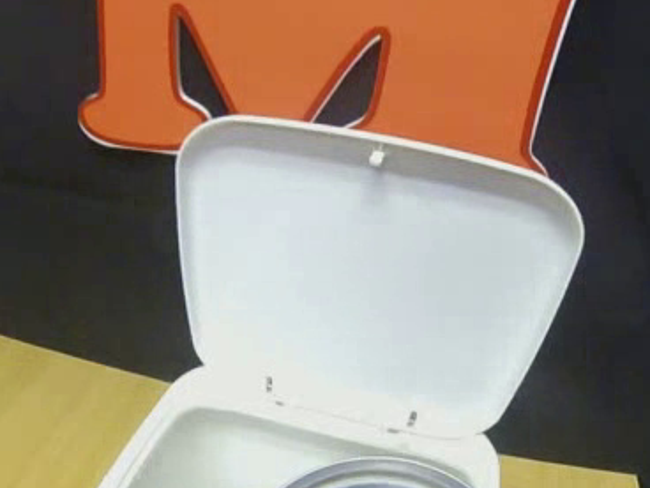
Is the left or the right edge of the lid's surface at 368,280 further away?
the left edge
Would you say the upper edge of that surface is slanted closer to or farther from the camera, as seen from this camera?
closer to the camera
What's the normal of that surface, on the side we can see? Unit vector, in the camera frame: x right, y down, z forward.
x=-0.28, y=0.52, z=-0.80
